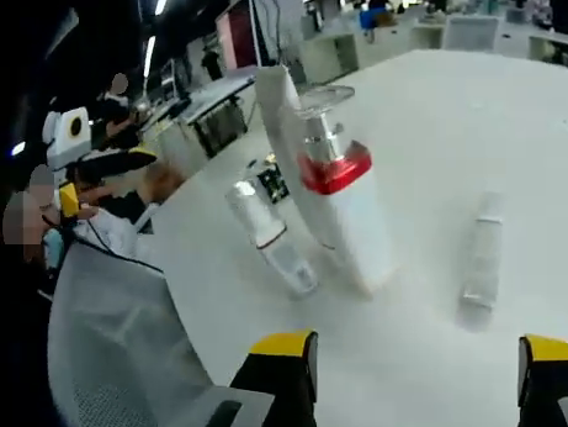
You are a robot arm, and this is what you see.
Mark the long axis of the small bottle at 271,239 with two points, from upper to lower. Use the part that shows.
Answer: 235,183 and 311,291
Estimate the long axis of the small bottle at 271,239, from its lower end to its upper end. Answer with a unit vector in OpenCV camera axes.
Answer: (-0.46, -0.74, -0.49)
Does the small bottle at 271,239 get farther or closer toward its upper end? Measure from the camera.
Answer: Closer.
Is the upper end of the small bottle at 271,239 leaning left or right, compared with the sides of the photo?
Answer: Left.
